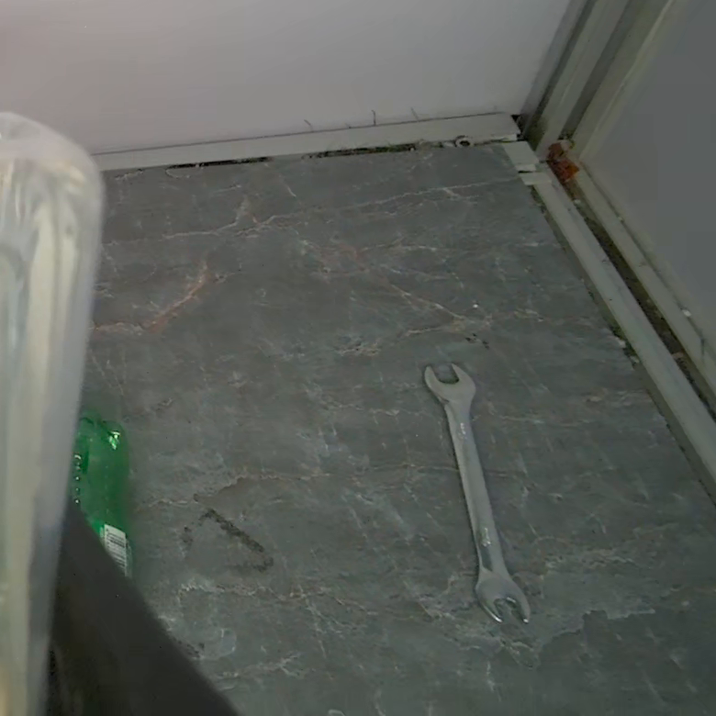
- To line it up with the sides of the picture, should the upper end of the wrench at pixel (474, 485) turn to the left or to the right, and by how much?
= Turn it to the right by 13°.
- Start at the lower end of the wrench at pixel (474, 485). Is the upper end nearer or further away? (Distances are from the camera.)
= Further away.
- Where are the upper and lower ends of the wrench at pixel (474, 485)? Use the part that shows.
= (445, 363) and (507, 625)
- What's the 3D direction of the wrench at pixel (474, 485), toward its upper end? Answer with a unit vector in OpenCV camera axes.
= x=-0.04, y=-0.89, z=0.46
